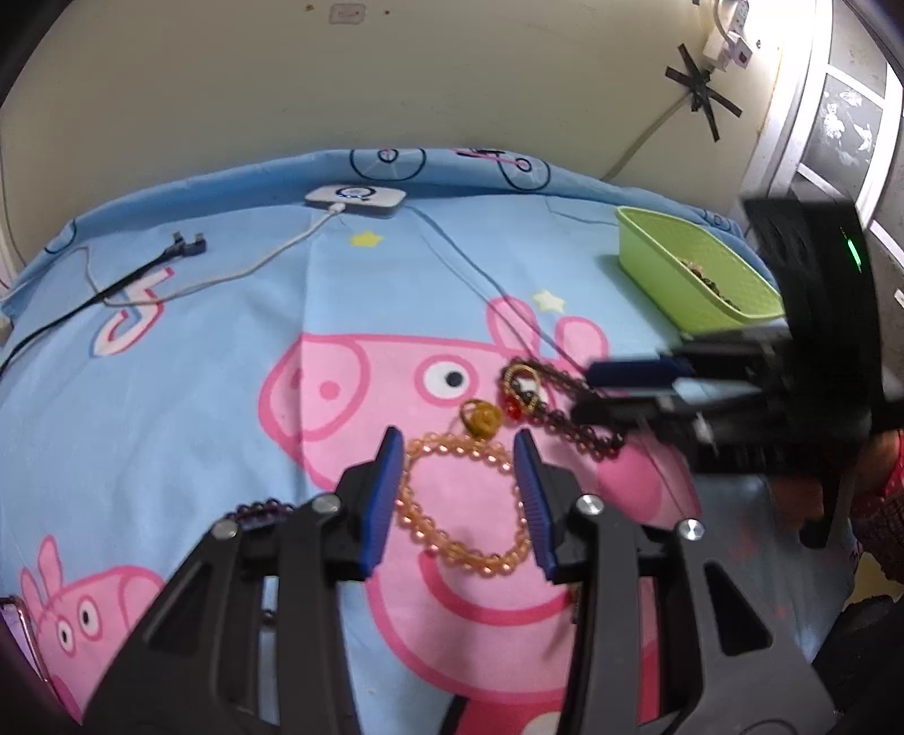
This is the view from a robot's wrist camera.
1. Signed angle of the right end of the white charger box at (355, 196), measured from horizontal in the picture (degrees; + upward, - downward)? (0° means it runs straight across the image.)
-4
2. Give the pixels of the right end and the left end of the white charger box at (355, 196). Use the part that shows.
(404, 201) and (305, 193)
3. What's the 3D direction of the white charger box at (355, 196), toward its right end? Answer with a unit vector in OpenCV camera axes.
[0.99, 0.12, 0.10]
